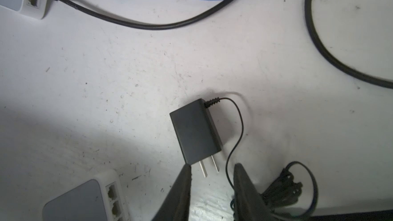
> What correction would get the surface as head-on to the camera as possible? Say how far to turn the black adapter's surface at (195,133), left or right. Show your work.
Normal (right, down, forward): [-0.25, -0.06, -0.97]
Result: Turn it right by 15 degrees.
